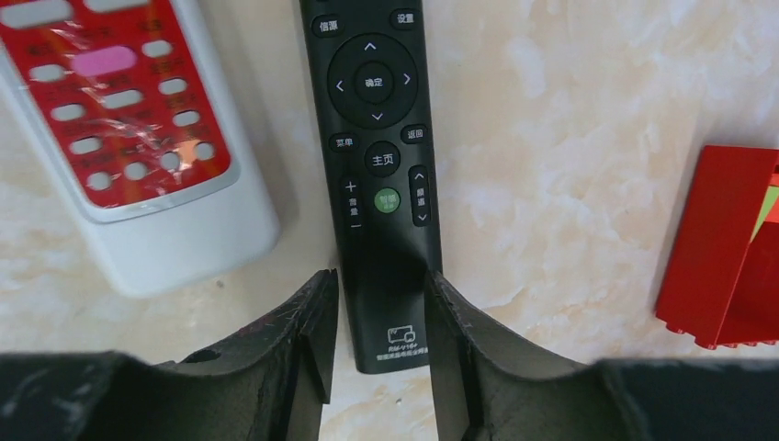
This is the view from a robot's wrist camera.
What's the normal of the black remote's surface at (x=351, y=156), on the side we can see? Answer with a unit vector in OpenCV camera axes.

[0.19, 0.23, -0.95]

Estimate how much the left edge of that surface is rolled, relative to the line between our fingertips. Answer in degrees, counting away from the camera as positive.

-11

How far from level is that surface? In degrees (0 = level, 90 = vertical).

7°.

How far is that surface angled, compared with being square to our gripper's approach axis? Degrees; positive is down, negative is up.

-36

